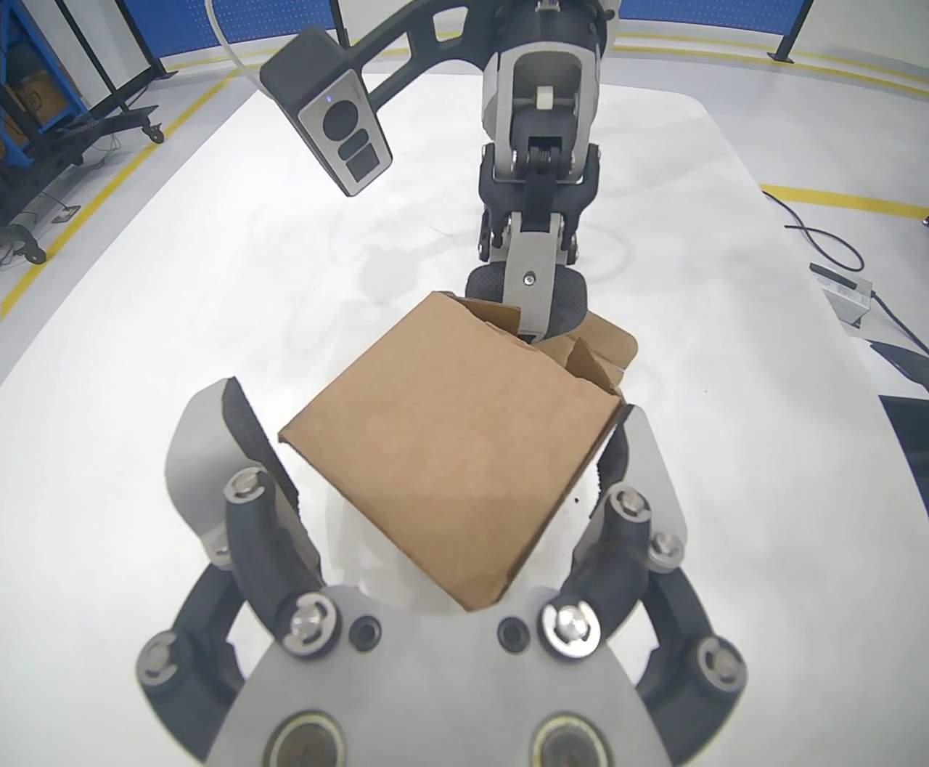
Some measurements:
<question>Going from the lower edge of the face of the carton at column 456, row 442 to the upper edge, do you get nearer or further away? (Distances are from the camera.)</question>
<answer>Further away.</answer>
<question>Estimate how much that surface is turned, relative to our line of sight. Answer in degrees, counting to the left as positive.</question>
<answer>0</answer>
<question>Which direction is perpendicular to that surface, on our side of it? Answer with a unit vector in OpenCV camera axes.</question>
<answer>x=0.02, y=-0.52, z=-0.85</answer>
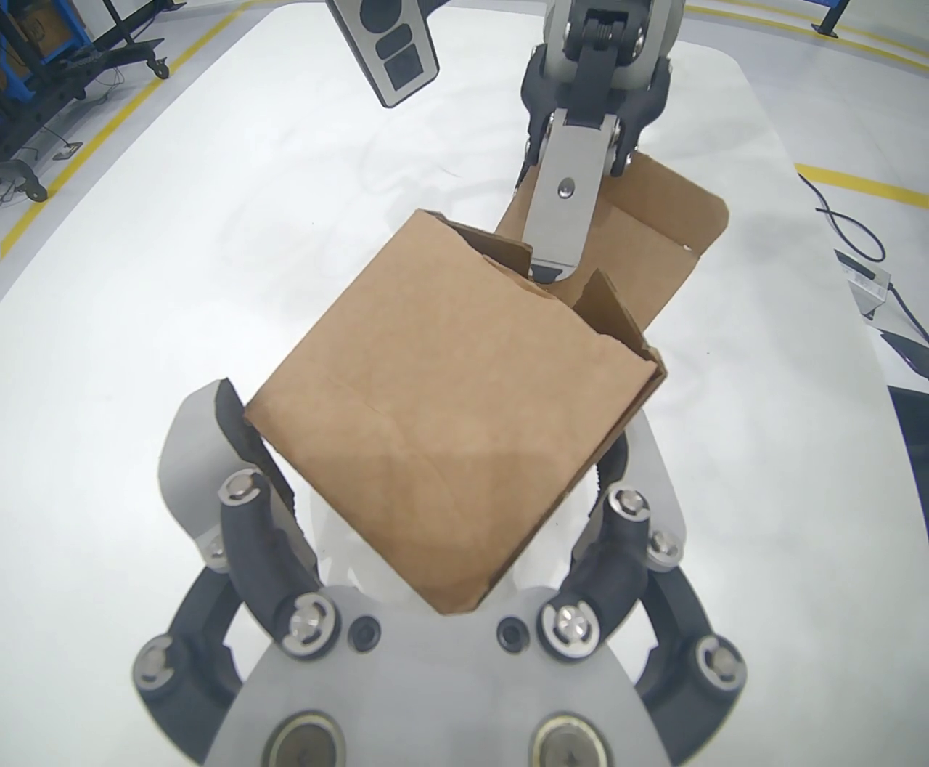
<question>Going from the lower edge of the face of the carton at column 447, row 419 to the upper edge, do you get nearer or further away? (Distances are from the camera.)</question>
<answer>Further away.</answer>
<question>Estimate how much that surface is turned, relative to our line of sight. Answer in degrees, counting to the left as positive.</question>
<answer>3</answer>
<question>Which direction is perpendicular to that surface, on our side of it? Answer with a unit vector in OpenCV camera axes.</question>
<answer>x=0.00, y=-0.24, z=-0.97</answer>
